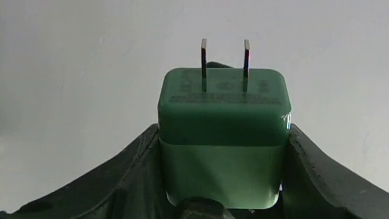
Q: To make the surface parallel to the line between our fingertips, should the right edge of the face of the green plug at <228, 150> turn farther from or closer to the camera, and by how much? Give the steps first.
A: Normal (right, down, forward): [-0.06, 0.59, -0.81]
Line between the fingertips: [1.00, 0.00, -0.09]
Result: turn it closer to the camera by 1°
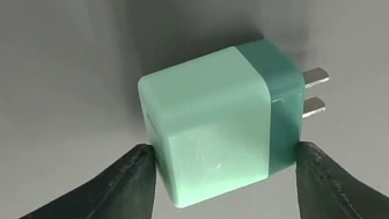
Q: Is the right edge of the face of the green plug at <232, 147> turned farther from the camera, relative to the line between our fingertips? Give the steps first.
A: Normal (right, down, forward): [0.29, 0.59, -0.75]
Line between the fingertips: [1.00, 0.00, -0.08]
Result: yes
